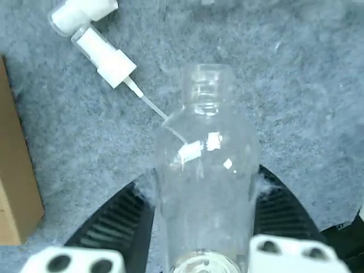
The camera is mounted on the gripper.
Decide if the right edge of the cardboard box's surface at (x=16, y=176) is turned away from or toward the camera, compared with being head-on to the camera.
Away from the camera
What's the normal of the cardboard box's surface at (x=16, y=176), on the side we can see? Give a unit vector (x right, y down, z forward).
[1.00, 0.03, 0.02]
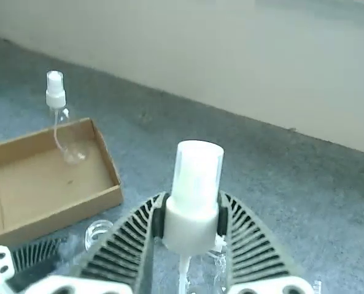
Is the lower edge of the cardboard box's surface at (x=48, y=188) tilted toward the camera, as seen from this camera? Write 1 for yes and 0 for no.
1
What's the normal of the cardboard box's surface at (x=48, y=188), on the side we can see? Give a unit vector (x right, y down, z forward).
[0.03, -0.66, -0.75]
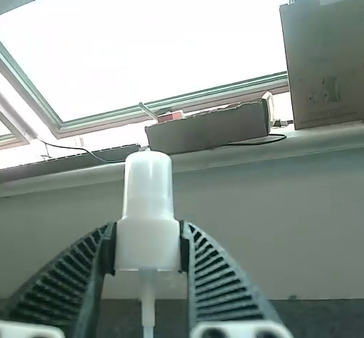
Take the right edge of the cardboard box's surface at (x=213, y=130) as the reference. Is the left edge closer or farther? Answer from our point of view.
Farther
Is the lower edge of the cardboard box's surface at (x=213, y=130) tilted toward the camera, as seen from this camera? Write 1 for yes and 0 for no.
0
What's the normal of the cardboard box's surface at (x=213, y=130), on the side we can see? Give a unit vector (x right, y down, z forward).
[-0.31, 0.32, -0.89]
